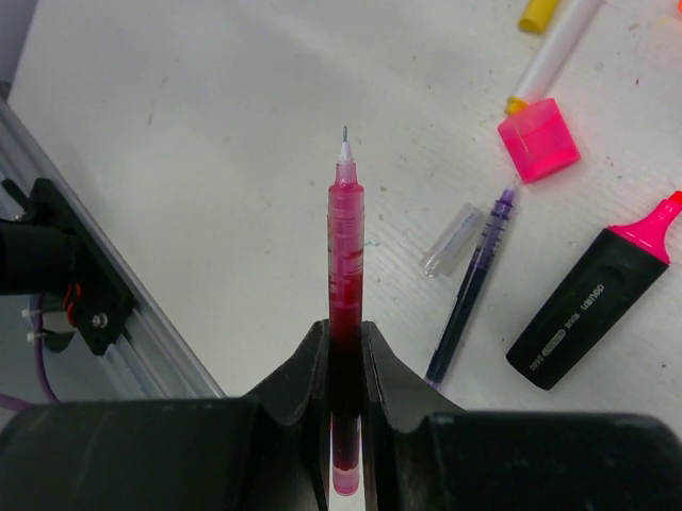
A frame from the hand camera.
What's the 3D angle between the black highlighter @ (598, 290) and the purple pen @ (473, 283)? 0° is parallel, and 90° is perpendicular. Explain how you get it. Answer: Ends: lower (524, 376); upper (681, 191)
Axis, upper to lower (right, down, forward): (-0.49, 0.82, 0.31)
Other ends: upper (515, 178); lower (431, 385)
Other axis, lower to upper: (0.31, -0.93, -0.19)
Result: 14 deg.
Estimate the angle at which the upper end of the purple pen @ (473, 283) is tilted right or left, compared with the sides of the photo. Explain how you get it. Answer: Ends: upper (515, 178); lower (431, 385)
Result: Right by 22 deg.
